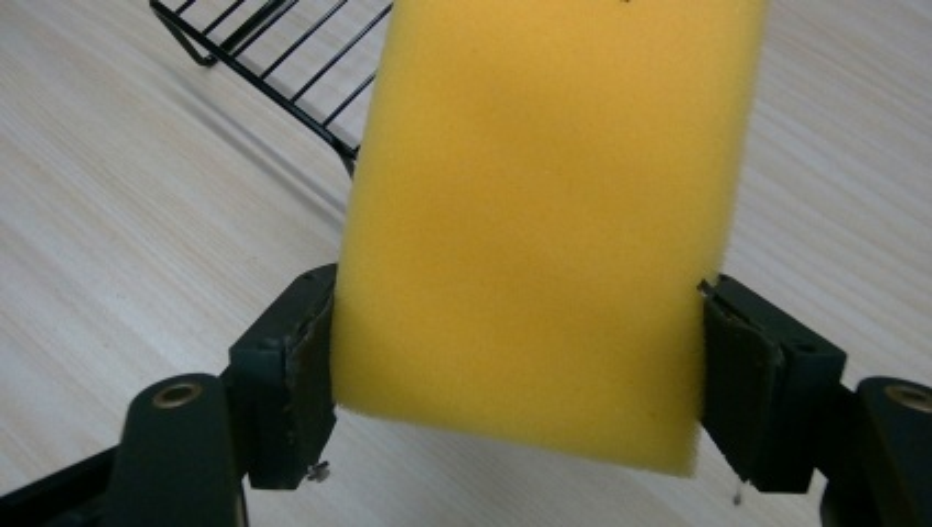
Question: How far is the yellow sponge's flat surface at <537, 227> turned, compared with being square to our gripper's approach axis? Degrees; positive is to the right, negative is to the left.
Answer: -1

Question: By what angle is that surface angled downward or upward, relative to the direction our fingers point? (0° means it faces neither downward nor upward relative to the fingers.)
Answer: 18 degrees upward

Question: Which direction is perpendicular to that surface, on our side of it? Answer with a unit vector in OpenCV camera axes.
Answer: [-0.01, 0.00, -1.00]

